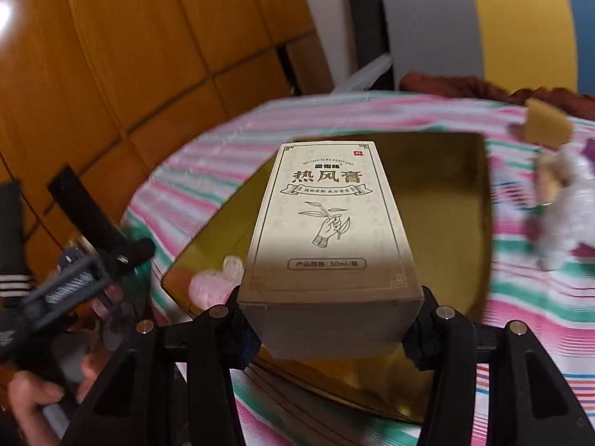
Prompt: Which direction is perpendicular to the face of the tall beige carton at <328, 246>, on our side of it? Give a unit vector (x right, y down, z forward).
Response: [-0.12, -0.73, -0.67]

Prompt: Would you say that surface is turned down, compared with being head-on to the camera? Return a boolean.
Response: False

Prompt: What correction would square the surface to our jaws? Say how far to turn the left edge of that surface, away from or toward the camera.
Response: Turn it 3 degrees toward the camera.

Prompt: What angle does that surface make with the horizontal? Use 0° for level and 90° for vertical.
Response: 15 degrees.

